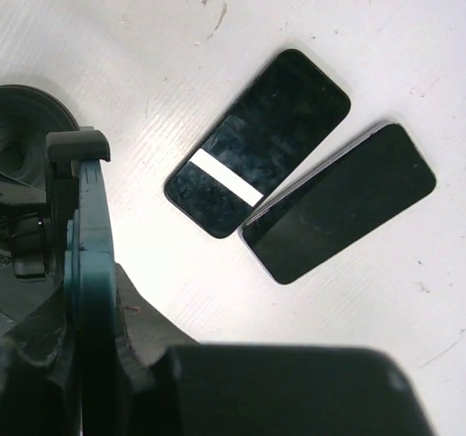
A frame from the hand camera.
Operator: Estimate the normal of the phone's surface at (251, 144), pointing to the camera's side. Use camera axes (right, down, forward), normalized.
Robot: (0.24, 0.29, -0.93)
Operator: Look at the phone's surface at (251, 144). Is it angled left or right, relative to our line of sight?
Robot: right
